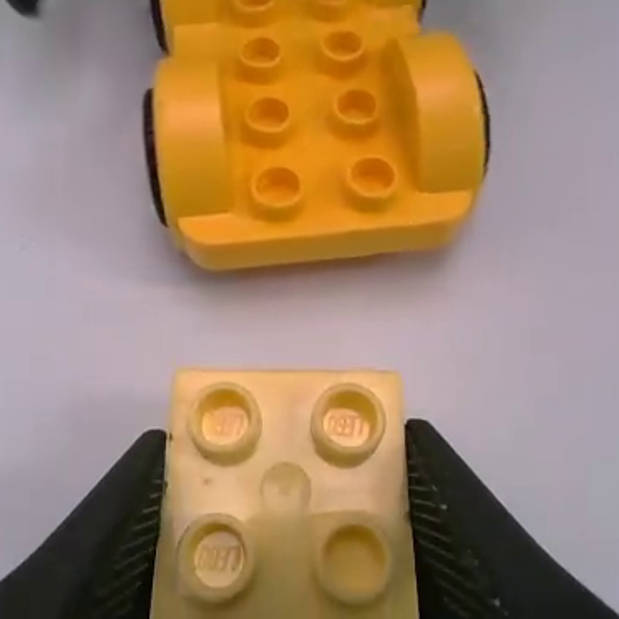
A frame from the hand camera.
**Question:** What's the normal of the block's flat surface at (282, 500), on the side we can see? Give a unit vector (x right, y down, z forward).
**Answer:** (-0.01, -0.38, -0.93)

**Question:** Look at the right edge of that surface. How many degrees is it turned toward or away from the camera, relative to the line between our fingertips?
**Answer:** Toward the camera by 3°.

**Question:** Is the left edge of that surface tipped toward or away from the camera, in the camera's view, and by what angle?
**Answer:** Away from the camera by 3°.

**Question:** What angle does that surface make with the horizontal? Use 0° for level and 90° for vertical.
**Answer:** 3°.

